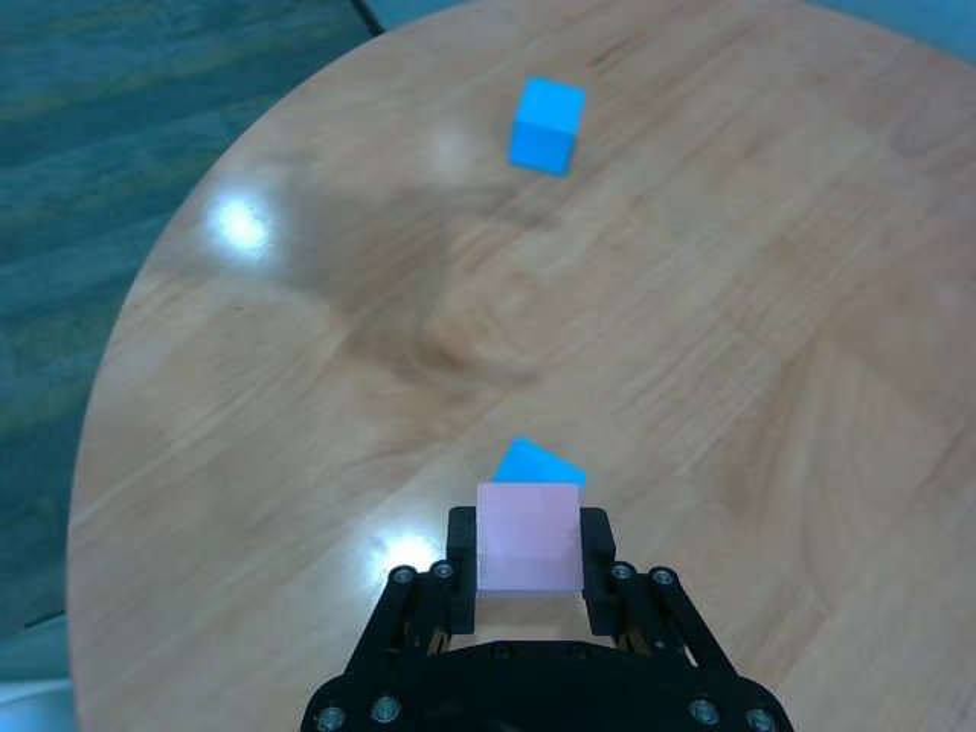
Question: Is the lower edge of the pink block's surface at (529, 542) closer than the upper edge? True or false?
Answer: true

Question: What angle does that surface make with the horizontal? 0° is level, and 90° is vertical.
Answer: 3°

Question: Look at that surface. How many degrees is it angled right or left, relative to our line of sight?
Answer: 6° right

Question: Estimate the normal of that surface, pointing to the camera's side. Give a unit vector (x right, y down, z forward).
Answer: [0.04, -0.45, -0.89]

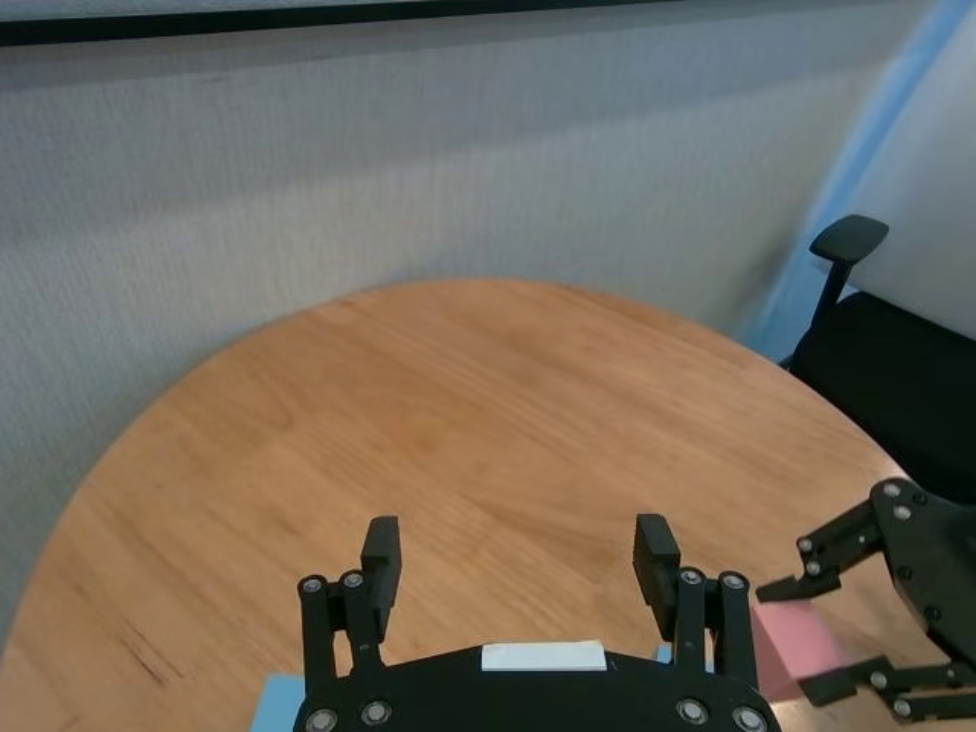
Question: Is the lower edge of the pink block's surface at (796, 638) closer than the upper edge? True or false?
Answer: true

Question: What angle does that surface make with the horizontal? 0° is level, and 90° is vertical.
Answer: 3°

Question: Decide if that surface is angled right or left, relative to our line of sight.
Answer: right

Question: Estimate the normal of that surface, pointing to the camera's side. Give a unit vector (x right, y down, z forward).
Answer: [0.13, -0.75, -0.65]

